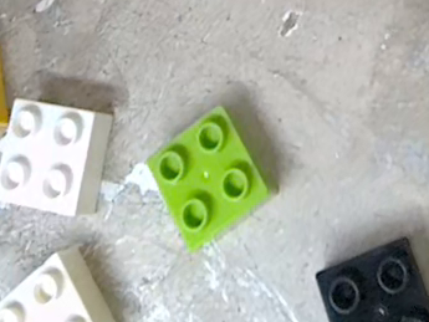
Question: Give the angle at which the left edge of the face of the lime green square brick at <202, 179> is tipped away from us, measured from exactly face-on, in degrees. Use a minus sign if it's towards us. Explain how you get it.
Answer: Normal (right, down, forward): [-0.25, 0.00, -0.97]
Result: 16

